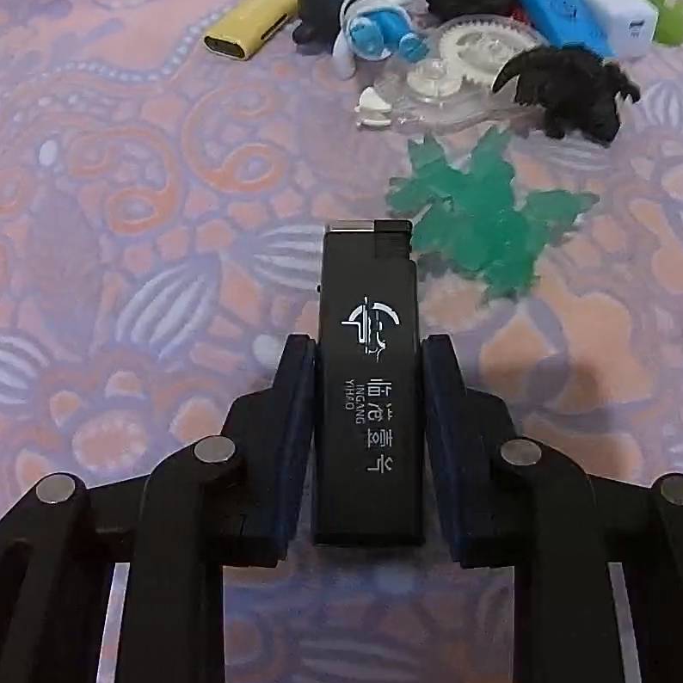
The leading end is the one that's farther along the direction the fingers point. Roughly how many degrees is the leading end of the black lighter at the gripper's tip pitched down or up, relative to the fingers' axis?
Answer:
up by 42°
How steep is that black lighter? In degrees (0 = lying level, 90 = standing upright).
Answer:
3°
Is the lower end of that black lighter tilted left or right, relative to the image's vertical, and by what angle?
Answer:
0°
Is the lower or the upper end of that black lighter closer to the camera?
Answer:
lower
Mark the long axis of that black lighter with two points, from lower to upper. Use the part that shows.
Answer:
368,546 and 370,220
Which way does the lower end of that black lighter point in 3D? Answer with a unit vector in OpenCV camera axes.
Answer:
x=-0.03, y=0.94, z=-0.33
